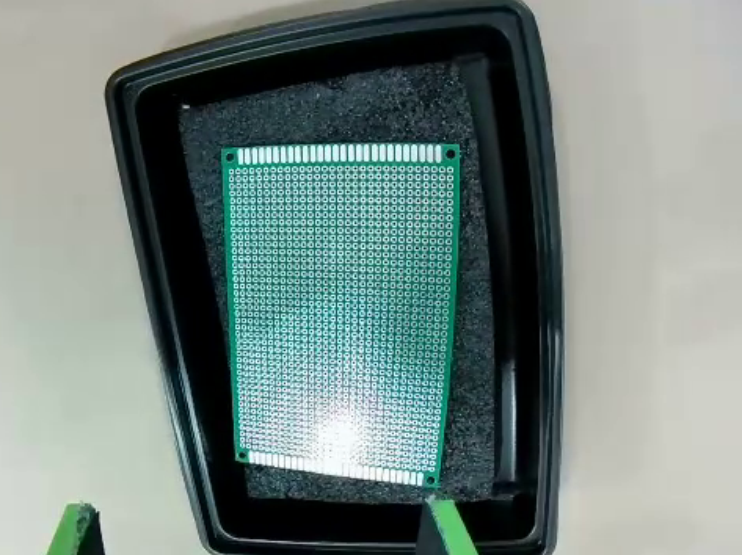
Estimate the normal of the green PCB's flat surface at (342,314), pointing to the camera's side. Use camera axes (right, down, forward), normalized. [-0.11, 0.18, -0.98]
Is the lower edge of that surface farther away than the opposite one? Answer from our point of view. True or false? true
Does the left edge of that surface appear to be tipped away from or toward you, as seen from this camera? away from me
